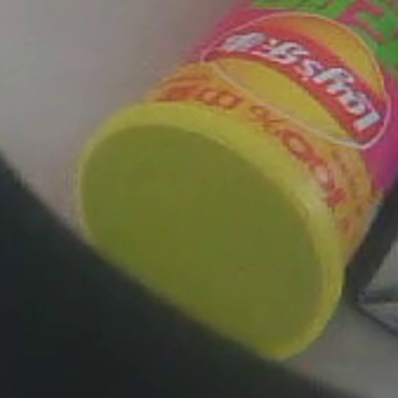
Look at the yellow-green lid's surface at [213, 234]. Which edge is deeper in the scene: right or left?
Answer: Left
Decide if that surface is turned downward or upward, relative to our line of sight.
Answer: Down
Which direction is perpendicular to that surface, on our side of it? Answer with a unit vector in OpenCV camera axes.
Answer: (-0.42, 0.53, -0.73)
